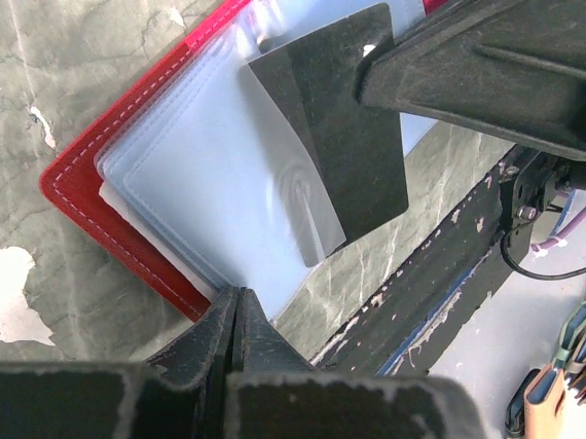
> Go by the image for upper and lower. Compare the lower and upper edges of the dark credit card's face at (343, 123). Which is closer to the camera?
Upper.
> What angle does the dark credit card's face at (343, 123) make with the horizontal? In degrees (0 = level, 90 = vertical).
16°.
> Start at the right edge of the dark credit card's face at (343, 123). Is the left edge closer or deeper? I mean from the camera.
Closer.
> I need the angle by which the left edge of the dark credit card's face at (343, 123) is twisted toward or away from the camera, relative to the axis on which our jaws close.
Toward by 24°.
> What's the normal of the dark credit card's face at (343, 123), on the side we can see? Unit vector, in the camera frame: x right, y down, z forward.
x=0.46, y=0.42, z=-0.78
